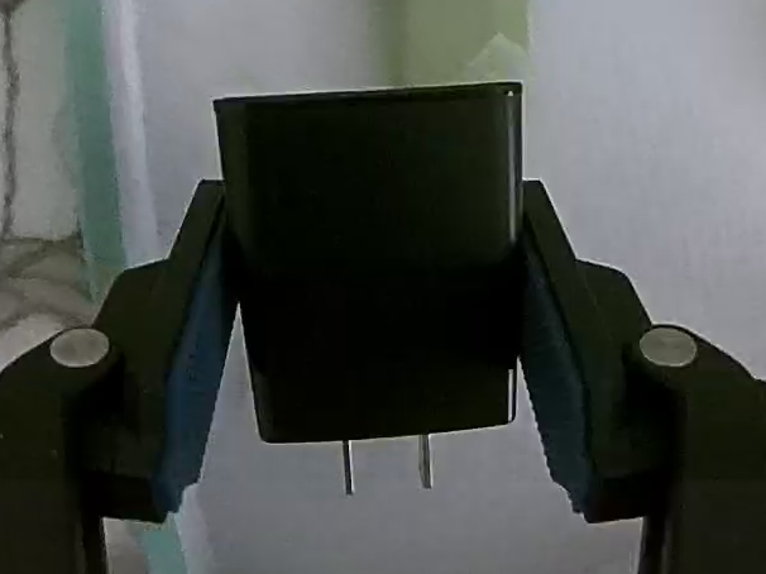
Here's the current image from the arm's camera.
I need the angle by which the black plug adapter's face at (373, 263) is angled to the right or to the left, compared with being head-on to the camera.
Right by 2 deg
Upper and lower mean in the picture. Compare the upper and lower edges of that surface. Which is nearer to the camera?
Upper
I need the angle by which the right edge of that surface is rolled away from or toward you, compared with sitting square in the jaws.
Away by 1 deg
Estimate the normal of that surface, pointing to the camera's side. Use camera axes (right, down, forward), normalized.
(0.05, 0.32, -0.95)
